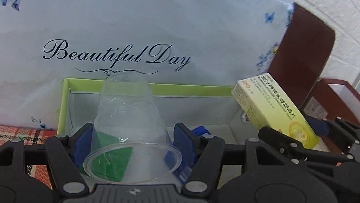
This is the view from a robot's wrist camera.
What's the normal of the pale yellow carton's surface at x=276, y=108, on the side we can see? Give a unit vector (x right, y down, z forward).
(0.23, -0.61, -0.76)
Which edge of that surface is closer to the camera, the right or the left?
The left edge.
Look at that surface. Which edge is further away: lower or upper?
The upper edge.
